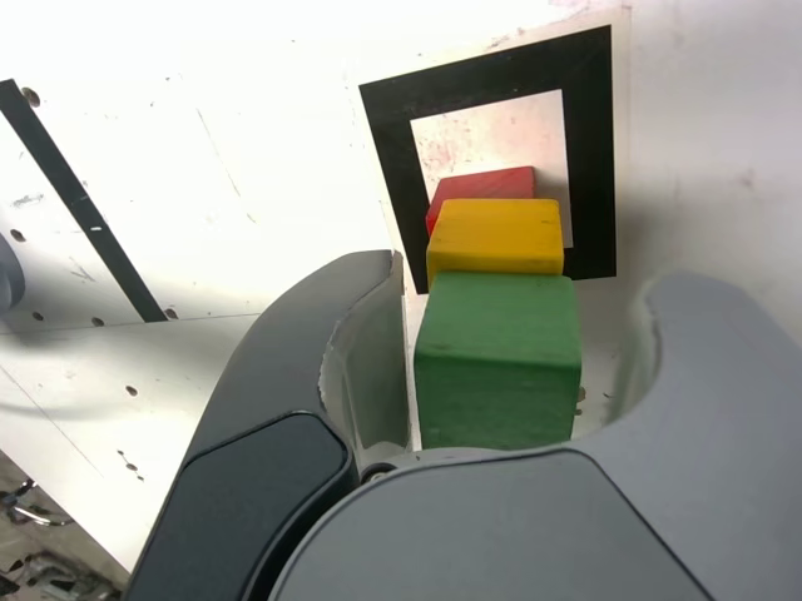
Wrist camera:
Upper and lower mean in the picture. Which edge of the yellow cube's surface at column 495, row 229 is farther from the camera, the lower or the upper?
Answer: Upper
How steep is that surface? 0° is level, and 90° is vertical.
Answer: 90°
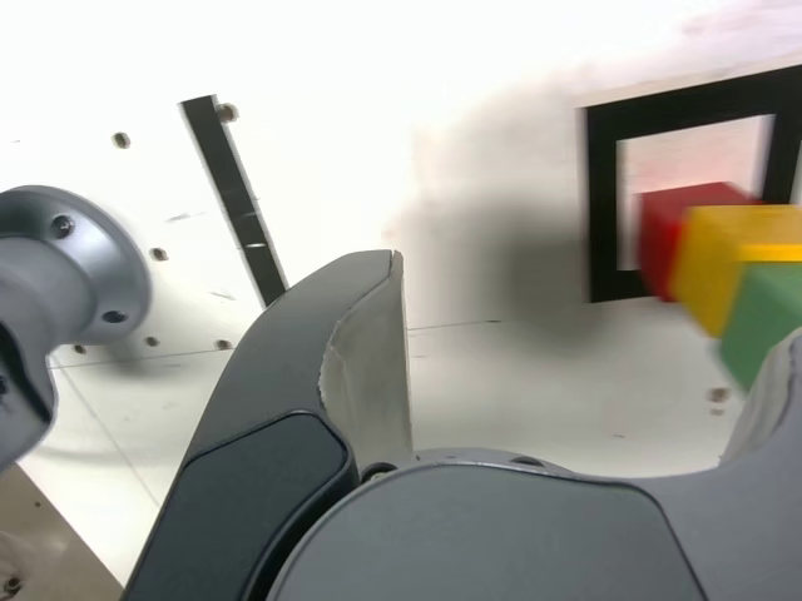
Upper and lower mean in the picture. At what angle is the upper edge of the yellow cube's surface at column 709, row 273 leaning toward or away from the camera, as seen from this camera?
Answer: 6° toward
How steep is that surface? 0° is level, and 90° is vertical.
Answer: 86°
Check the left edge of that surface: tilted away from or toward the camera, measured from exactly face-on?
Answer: Away
